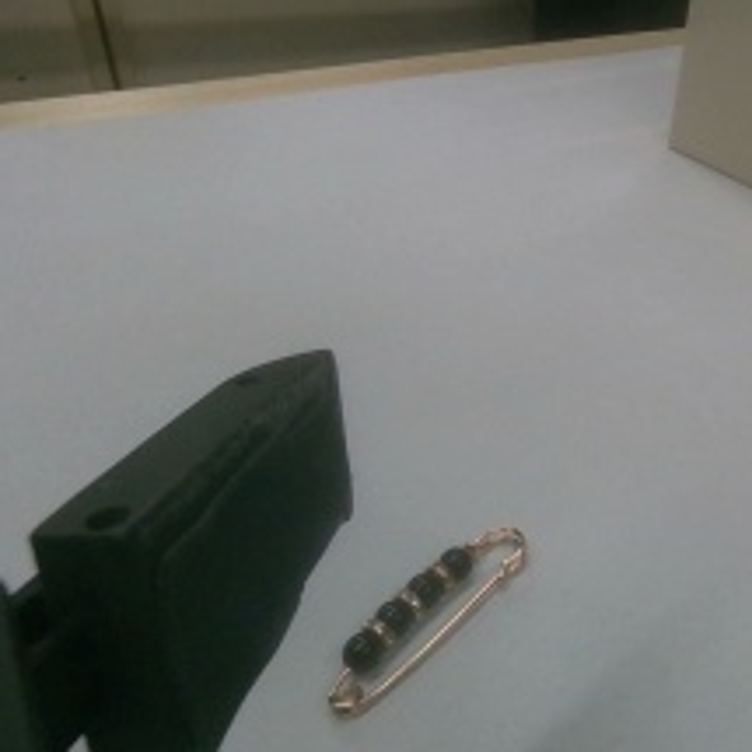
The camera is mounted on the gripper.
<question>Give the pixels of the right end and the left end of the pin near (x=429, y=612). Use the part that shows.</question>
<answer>(x=522, y=532) and (x=326, y=702)</answer>
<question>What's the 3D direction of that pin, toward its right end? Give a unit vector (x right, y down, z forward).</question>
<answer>[0.76, -0.42, 0.50]</answer>
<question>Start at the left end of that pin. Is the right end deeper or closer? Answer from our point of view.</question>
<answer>deeper</answer>
